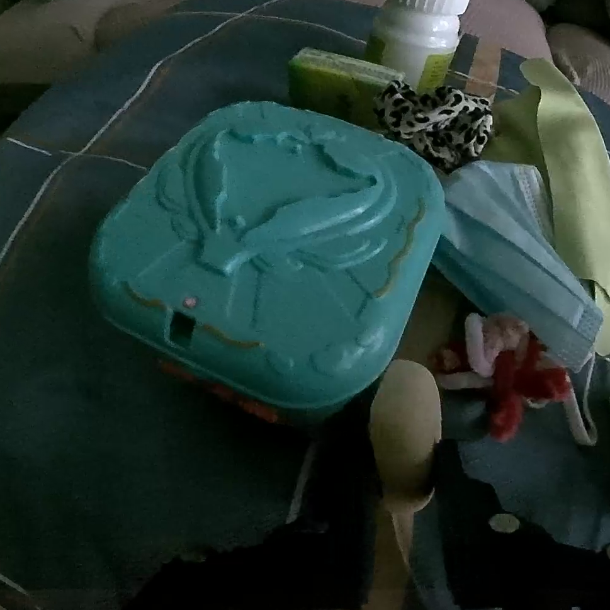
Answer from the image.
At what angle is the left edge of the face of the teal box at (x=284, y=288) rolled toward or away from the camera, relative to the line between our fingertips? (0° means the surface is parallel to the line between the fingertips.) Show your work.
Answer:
Normal (right, down, forward): [0.02, -0.42, -0.91]
Line between the fingertips: [0.97, -0.01, -0.24]
Result: 14 degrees toward the camera
